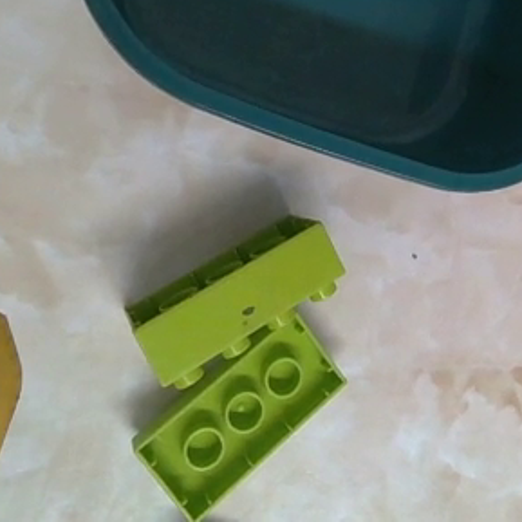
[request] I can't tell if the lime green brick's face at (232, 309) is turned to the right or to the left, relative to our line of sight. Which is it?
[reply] right
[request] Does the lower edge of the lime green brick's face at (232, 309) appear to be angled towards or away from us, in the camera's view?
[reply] away
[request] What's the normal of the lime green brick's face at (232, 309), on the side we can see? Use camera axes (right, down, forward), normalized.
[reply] [0.25, 0.12, -0.96]
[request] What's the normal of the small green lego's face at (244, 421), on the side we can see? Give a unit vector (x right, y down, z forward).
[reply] [0.19, 0.06, -0.98]
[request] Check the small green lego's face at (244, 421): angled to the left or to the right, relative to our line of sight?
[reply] right
